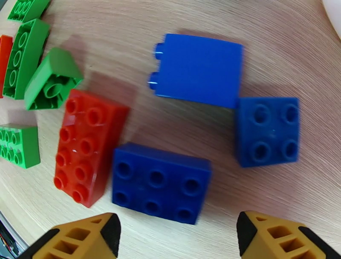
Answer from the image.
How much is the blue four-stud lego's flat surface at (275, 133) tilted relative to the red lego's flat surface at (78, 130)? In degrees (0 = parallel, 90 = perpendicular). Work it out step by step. Normal (right, down, forward): (-0.16, 0.08, -0.98)
Other normal: (-0.13, 0.10, -0.99)
Result: 3 degrees.
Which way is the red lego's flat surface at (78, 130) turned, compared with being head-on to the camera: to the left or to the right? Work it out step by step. Normal (right, down, forward): (-0.13, 0.10, -0.99)
Result: To the left.
